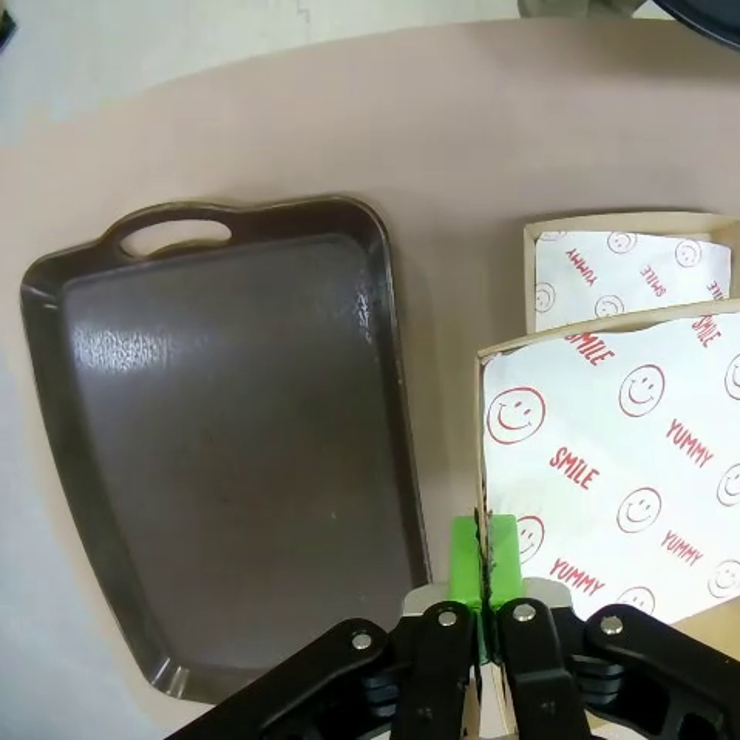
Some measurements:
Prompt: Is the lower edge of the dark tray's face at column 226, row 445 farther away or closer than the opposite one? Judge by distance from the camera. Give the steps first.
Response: Normal (right, down, forward): [-0.20, 0.24, -0.95]
Result: farther away

